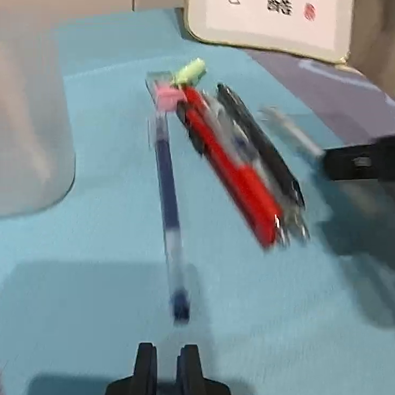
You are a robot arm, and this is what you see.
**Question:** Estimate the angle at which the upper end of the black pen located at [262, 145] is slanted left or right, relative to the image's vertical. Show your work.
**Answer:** Ends: upper [218, 84]; lower [302, 208]
Result: Left by 34°.

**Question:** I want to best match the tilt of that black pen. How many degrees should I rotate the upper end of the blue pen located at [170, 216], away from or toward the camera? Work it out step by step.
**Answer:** Ends: upper [158, 111]; lower [182, 323]
Axis, lower to upper (right, down, forward): (-0.14, -0.74, 0.65)
Other ends: upper [218, 84]; lower [302, 208]
Other axis, lower to upper: (-0.27, -0.70, 0.66)
Result: Turn it away from the camera by 1°.

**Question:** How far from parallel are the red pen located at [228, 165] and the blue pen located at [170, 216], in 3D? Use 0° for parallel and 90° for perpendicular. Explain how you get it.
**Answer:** Ends: upper [174, 93]; lower [278, 241]
Axis, lower to upper (right, down, forward): (-0.40, -0.71, 0.58)
Other ends: upper [158, 111]; lower [182, 323]
Other axis, lower to upper: (-0.14, -0.74, 0.65)
Result: 16°.

